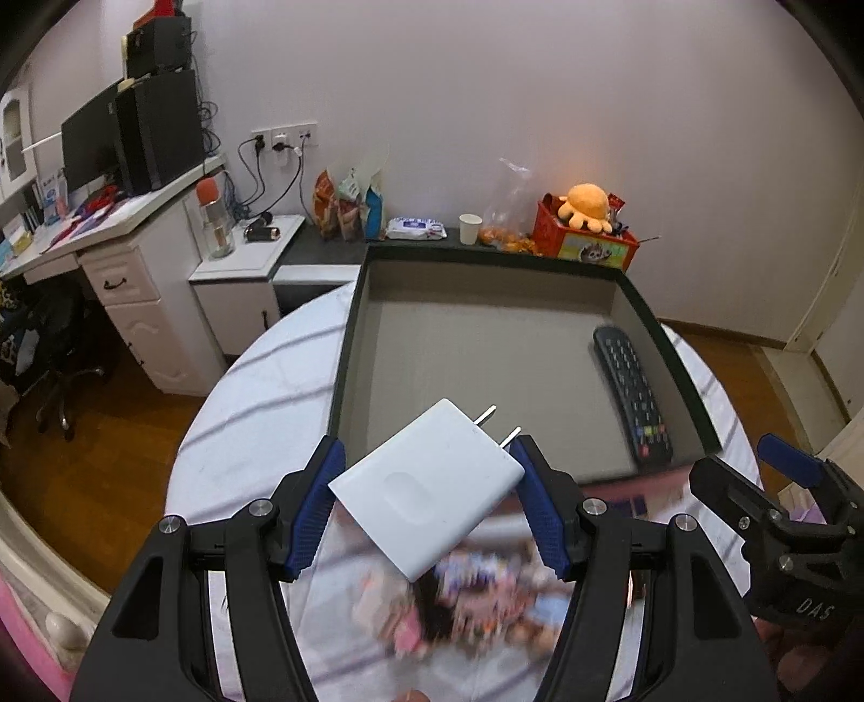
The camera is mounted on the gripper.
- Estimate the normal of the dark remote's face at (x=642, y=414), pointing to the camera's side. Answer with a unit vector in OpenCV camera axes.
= (0.06, -0.64, -0.77)
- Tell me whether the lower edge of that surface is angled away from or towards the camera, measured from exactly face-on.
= Towards
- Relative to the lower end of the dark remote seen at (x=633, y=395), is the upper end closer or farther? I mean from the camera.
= Farther
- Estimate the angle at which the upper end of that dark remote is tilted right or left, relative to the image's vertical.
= Left by 20 deg
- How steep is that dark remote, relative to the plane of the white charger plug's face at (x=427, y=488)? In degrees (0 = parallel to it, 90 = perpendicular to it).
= 1 deg
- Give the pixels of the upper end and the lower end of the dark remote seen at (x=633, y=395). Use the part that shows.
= (x=604, y=324) and (x=657, y=469)
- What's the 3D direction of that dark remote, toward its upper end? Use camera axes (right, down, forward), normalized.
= (-0.03, -0.77, 0.63)
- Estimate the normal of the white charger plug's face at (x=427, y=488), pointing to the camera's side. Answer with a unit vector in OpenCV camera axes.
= (0.04, -0.62, -0.78)
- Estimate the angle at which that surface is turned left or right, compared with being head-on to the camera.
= Right by 2 deg
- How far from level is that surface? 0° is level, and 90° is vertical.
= 5 deg
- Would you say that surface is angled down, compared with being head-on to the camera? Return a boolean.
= False
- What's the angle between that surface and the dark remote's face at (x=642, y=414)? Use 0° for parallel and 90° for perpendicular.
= 2 deg
